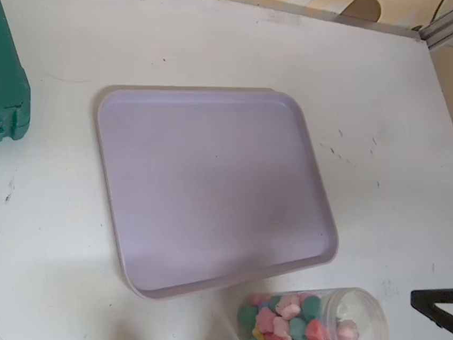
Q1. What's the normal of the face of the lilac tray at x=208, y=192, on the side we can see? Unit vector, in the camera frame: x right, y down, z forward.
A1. (0.60, -0.32, -0.73)

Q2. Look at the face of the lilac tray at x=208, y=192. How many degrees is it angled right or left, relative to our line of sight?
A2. 36° right

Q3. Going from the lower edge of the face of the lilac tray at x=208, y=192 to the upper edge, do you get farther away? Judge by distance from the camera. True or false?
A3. True

